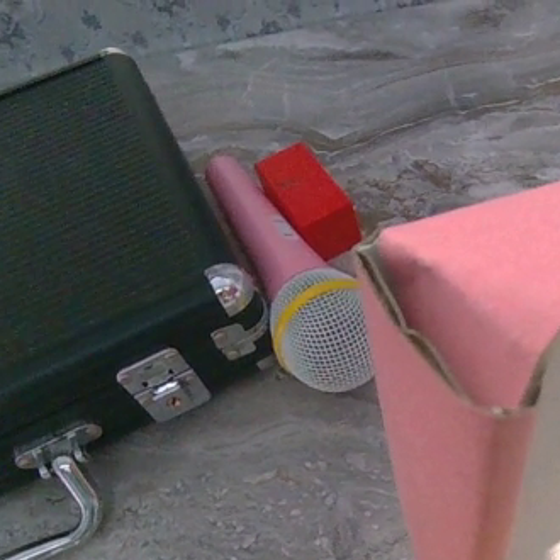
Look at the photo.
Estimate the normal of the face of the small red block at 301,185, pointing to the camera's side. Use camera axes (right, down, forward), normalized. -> x=-0.30, y=-0.63, z=-0.72
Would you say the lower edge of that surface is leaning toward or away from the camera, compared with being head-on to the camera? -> Toward.
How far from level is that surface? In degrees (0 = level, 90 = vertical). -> 1°.
